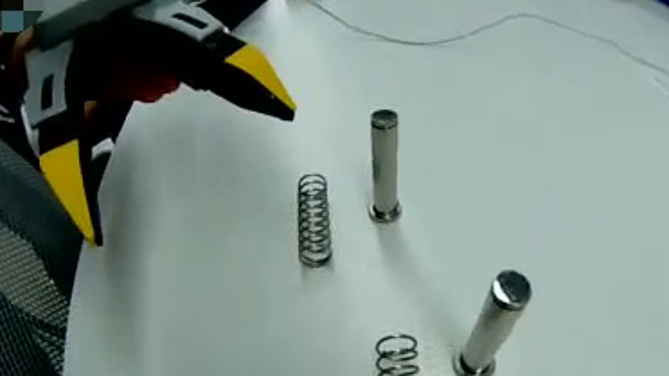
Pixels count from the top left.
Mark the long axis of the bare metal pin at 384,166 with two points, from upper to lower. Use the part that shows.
383,110 and 385,222
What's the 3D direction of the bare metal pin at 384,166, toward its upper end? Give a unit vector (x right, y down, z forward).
x=-0.12, y=-0.72, z=-0.68
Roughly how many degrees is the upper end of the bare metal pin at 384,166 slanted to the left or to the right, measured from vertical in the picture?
1° to the left
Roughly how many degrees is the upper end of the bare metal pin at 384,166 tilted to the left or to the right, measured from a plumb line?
1° to the left
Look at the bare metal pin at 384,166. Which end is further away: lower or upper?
the lower end
